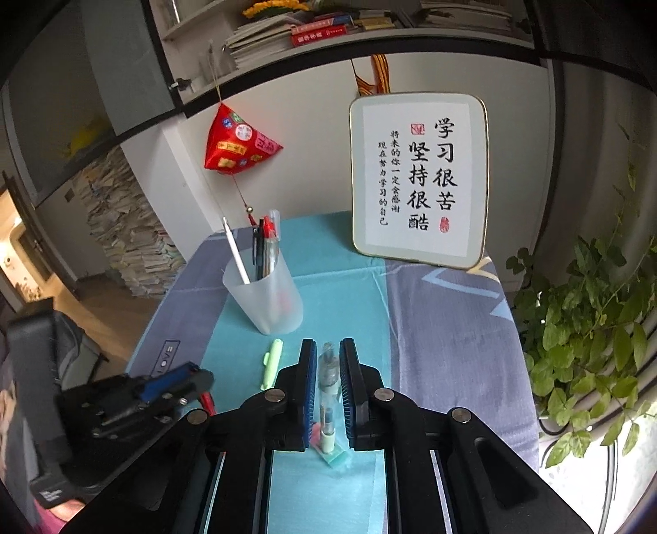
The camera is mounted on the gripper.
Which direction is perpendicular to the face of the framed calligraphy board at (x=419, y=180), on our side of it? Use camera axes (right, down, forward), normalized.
x=-0.50, y=0.29, z=-0.82
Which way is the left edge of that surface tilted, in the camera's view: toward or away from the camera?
away from the camera
